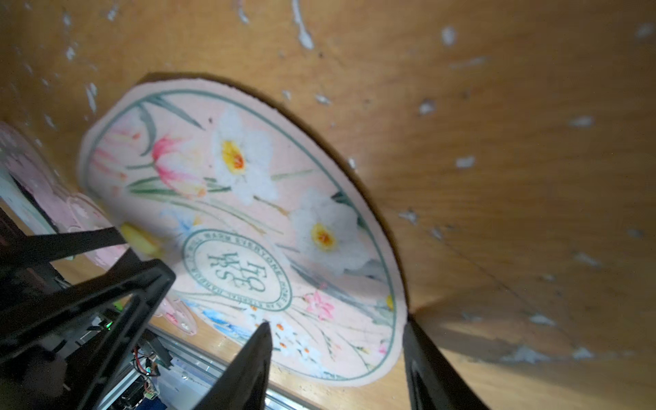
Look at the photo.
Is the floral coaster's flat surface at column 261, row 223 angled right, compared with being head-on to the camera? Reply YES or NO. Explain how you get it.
Normal (right, down, forward): [-0.41, 0.48, -0.77]
Result: NO
